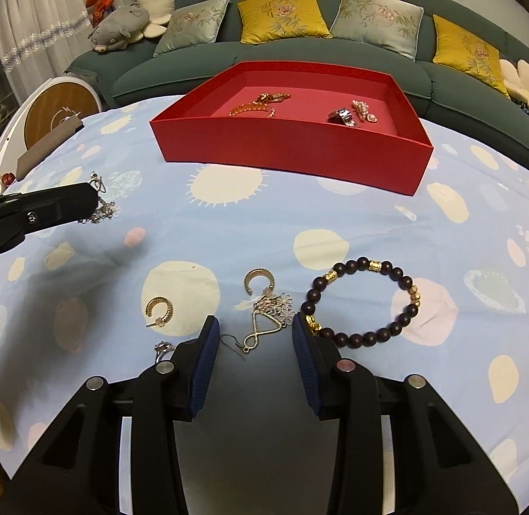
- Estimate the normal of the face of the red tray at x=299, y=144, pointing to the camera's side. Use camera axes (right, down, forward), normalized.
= (-0.30, 0.82, -0.49)
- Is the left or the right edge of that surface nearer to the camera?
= right
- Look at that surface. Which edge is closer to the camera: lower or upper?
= upper
